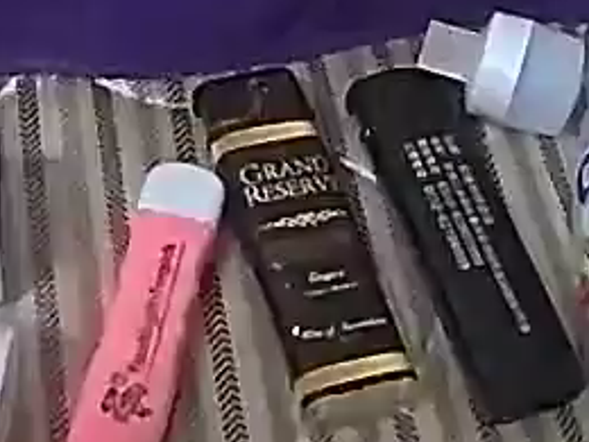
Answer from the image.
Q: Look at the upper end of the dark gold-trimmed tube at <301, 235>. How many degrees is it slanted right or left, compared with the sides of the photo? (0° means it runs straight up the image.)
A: Left by 21°.
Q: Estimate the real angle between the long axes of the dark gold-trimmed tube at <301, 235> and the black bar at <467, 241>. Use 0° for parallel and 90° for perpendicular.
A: 2°.
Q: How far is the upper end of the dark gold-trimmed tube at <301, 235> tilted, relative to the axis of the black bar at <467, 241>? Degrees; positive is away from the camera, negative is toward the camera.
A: 2
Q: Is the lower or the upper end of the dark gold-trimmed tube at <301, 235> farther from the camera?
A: Upper.
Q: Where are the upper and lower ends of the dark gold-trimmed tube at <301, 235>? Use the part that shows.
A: <235, 68> and <366, 401>
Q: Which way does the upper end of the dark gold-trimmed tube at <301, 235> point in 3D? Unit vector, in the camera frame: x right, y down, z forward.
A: (-0.32, -0.81, 0.50)
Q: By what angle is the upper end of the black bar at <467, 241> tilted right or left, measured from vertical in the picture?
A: Left by 23°.
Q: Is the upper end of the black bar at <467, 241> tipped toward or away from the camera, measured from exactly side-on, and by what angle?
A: Away by 25°.
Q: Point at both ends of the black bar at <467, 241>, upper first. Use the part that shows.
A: <389, 63> and <542, 419>
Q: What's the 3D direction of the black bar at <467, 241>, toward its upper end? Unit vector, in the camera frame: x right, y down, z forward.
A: (-0.30, -0.83, 0.47)
